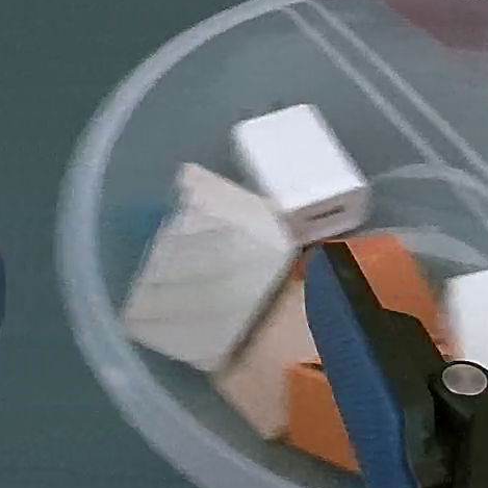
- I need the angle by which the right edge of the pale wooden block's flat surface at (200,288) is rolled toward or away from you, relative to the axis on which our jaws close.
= 5° toward me
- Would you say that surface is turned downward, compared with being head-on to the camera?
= Yes
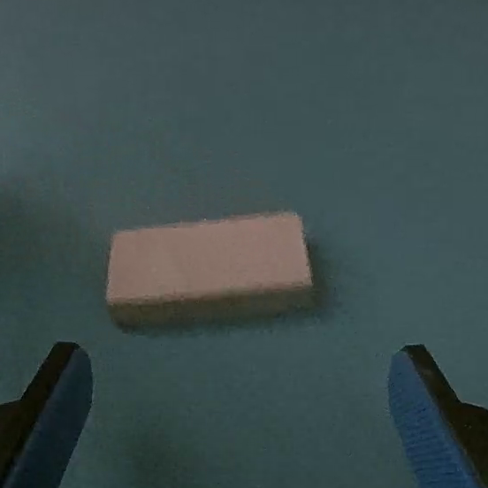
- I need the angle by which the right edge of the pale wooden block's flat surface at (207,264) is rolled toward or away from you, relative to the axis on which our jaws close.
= 9° toward me
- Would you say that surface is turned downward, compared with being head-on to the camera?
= No
